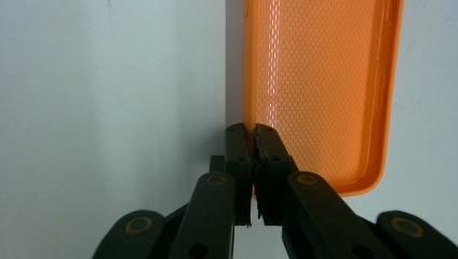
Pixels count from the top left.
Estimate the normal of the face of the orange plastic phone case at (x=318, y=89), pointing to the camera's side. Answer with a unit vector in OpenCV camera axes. (0.21, 0.13, -0.97)
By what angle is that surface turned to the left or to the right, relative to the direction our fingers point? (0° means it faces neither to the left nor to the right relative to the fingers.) 12 deg to the right
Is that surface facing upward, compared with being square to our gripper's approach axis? yep
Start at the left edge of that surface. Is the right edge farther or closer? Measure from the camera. farther
